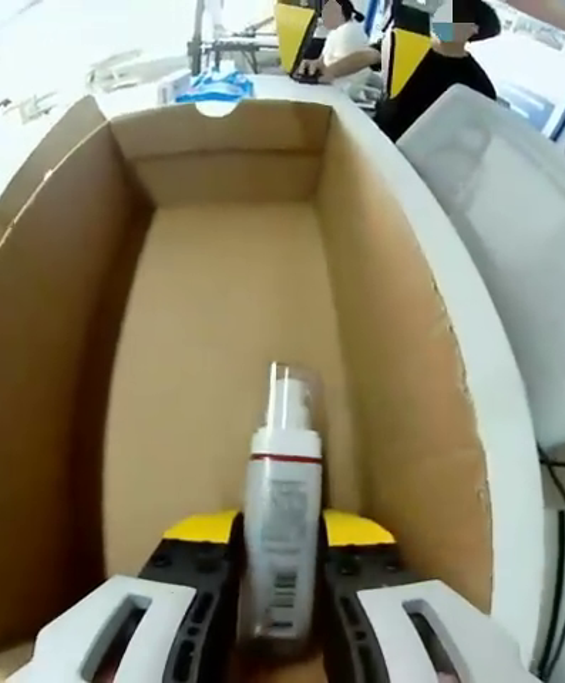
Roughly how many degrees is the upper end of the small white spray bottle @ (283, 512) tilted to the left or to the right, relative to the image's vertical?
Right by 3 degrees.
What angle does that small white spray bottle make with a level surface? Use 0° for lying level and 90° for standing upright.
5 degrees.
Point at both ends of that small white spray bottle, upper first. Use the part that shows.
(291, 364) and (273, 656)
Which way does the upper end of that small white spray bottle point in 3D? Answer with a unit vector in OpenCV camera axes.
(0.05, -0.81, 0.58)
